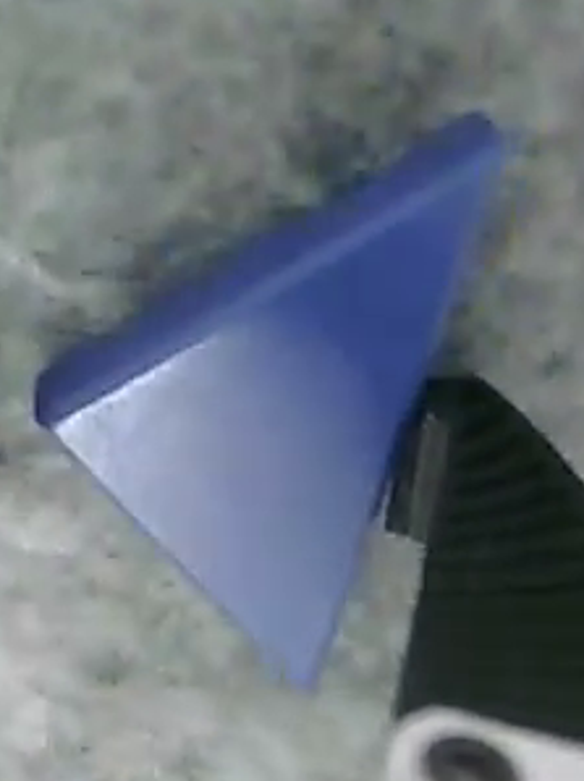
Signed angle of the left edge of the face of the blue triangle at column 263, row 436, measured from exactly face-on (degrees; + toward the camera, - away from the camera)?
7
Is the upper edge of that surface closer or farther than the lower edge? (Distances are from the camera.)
Closer
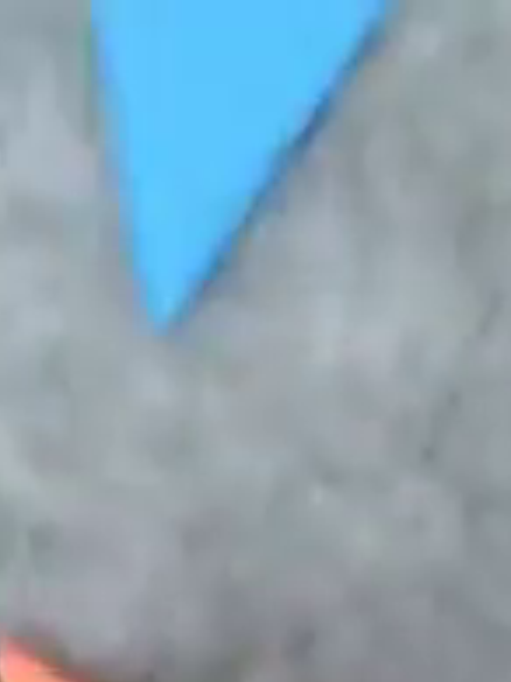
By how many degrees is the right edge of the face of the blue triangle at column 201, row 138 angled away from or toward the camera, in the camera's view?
Away from the camera by 6 deg
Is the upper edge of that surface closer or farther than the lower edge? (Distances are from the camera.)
Farther
